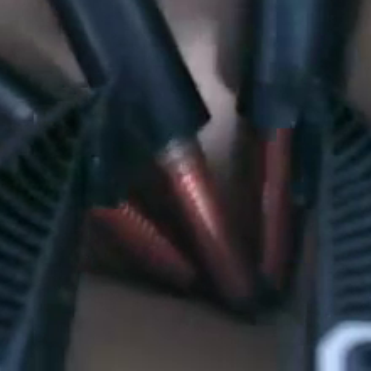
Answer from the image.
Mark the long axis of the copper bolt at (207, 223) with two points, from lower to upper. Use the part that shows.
(243, 311) and (173, 142)
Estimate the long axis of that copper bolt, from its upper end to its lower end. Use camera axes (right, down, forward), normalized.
[0.37, 0.85, 0.39]
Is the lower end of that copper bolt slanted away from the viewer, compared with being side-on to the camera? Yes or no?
yes
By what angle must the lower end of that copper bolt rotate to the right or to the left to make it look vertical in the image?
turn it left by 22°
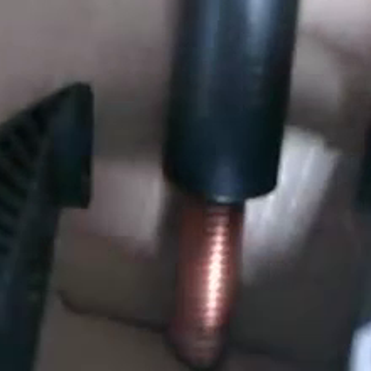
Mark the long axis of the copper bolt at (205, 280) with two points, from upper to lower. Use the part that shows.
(218, 200) and (192, 367)
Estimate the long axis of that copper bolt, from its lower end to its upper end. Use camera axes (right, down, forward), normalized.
[0.15, -0.94, -0.31]
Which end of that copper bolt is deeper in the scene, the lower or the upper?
lower
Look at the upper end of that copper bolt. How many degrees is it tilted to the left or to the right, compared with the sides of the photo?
right by 9°
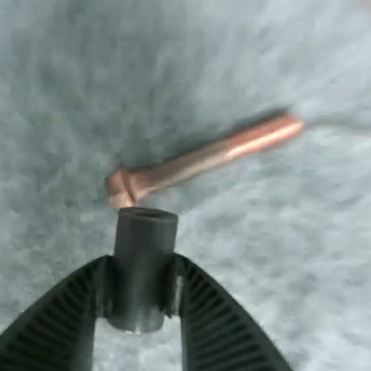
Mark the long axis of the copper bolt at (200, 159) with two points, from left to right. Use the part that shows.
(107, 197) and (301, 119)
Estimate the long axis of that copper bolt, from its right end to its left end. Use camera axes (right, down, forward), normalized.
[-0.92, 0.37, -0.11]
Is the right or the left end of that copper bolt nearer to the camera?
left
